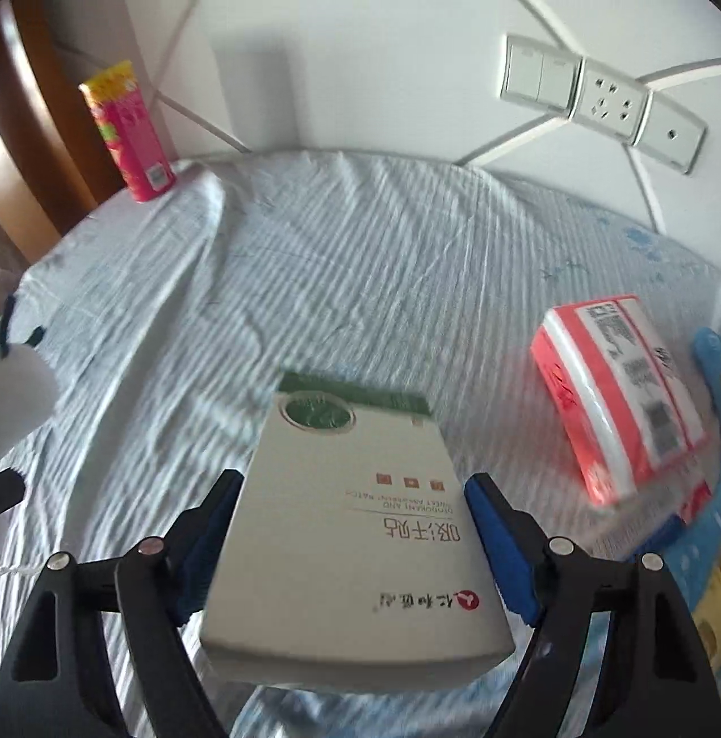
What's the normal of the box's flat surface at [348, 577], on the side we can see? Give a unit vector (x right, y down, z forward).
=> [0.19, -0.92, -0.33]
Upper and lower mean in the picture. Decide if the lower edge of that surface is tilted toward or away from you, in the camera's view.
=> Toward me
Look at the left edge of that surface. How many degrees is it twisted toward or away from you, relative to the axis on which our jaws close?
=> Toward me by 10°
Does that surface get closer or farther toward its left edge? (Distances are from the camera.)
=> Closer
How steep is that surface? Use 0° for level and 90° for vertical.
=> 43°
